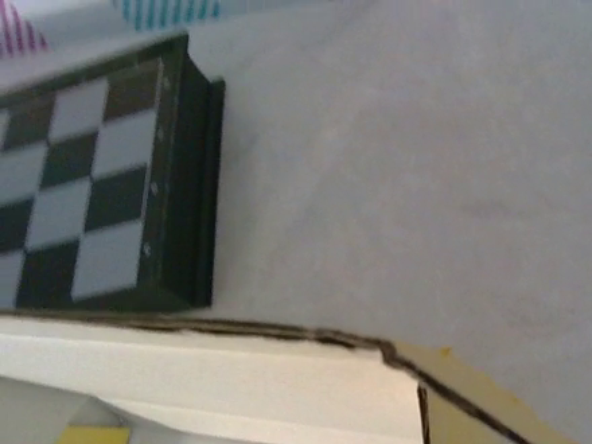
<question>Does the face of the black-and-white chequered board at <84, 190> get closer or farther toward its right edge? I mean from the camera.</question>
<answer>Closer.</answer>
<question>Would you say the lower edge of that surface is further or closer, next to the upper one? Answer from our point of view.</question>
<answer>Closer.</answer>
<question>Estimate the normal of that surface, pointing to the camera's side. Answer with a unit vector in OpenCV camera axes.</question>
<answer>x=-0.44, y=-0.50, z=-0.75</answer>
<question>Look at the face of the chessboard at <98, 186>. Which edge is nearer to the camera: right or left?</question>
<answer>The right edge.</answer>
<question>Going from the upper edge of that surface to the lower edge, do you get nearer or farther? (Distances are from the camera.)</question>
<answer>Nearer.</answer>
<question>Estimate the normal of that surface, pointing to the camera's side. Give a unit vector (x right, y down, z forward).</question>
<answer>x=-0.44, y=-0.50, z=-0.75</answer>
